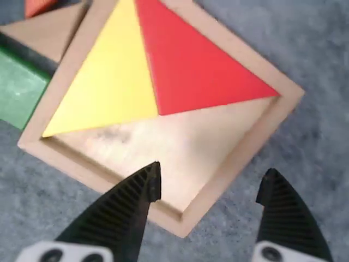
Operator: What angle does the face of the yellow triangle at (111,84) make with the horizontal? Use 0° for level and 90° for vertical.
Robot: 1 degree
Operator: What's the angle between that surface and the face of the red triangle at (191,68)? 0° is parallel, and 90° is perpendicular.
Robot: 3 degrees
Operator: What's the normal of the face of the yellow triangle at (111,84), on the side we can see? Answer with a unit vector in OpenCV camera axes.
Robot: [0.07, 0.30, -0.95]
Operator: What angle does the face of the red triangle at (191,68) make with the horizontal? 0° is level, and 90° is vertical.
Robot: 2 degrees
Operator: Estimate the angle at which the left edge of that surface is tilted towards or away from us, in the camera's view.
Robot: 5 degrees towards
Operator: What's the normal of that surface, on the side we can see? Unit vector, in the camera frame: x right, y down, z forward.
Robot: [0.03, 0.30, -0.95]
